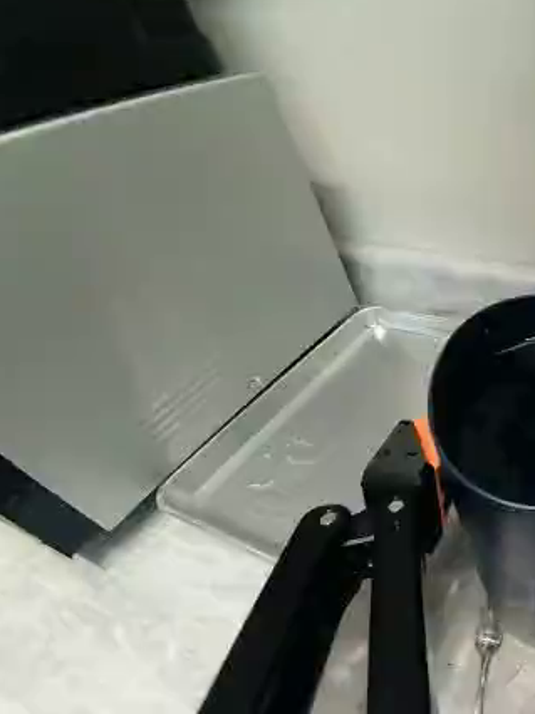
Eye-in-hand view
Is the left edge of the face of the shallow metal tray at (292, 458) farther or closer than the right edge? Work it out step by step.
Normal (right, down, forward): (-0.37, -0.77, -0.52)
Result: Farther

